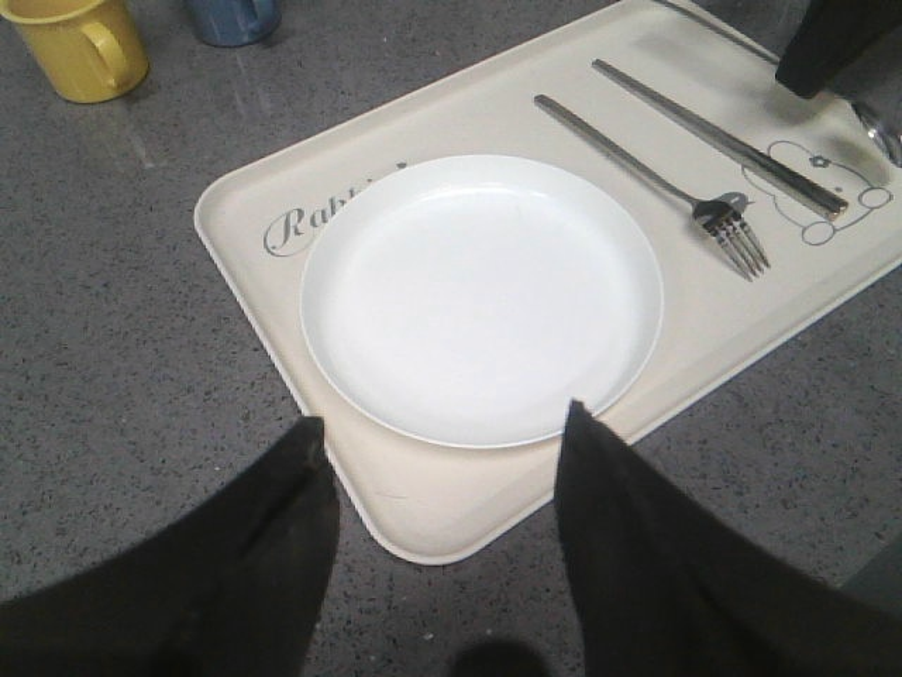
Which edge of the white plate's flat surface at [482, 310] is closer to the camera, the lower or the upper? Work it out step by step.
Normal (right, down, forward): [-0.05, -0.53, -0.85]
Result: the lower edge
